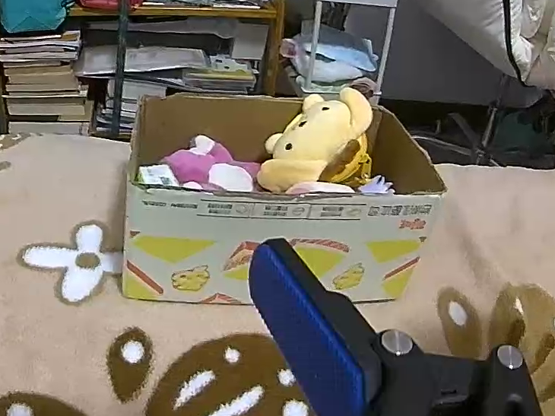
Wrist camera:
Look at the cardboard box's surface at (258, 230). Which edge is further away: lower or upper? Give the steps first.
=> Normal (right, down, forward): (0.18, 0.63, -0.75)
Result: The lower edge
